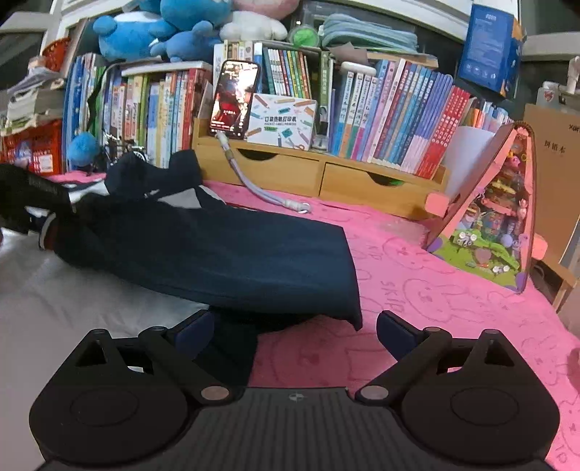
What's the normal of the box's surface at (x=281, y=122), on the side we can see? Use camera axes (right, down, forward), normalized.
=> [-0.13, 0.36, -0.92]
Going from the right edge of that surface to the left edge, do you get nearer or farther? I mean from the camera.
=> farther
